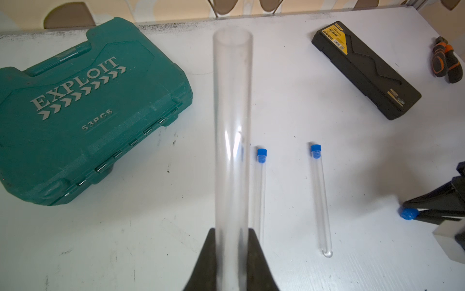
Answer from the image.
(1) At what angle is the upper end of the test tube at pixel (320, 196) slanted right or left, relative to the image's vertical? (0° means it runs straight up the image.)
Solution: 6° left
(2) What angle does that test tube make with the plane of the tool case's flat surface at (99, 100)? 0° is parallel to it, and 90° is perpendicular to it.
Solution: 1°
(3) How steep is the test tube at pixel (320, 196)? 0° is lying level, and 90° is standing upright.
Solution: 0°
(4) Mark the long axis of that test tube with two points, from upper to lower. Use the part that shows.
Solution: (314, 144) and (326, 257)
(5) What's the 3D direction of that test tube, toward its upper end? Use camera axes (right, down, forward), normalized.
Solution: x=0.08, y=-0.93, z=0.37
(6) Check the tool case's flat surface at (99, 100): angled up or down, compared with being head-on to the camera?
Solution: Up
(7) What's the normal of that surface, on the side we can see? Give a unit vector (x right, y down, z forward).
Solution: x=0.12, y=-0.37, z=-0.92
